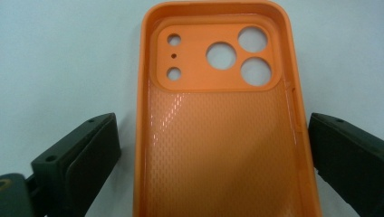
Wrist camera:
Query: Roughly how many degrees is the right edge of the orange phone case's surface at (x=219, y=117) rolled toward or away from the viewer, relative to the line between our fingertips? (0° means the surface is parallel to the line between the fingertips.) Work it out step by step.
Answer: Normal (right, down, forward): (-0.01, -0.22, -0.98)
Line between the fingertips: (1.00, 0.00, 0.00)
Result: 0 deg
